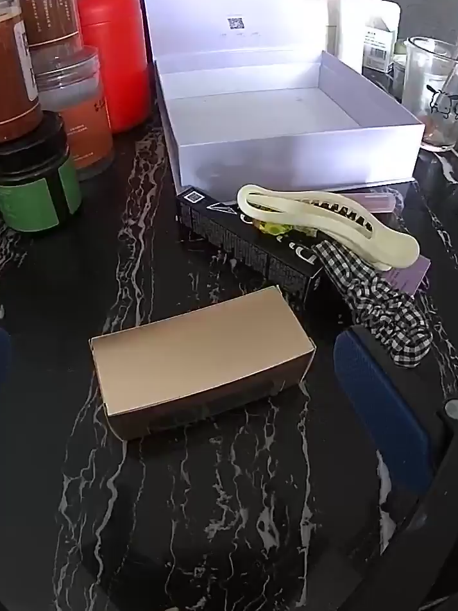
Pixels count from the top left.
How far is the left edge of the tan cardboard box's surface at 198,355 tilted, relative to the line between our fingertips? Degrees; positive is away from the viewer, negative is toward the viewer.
5
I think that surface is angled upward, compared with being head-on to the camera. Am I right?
yes
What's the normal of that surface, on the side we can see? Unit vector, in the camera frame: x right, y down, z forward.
(0.03, -0.59, -0.81)
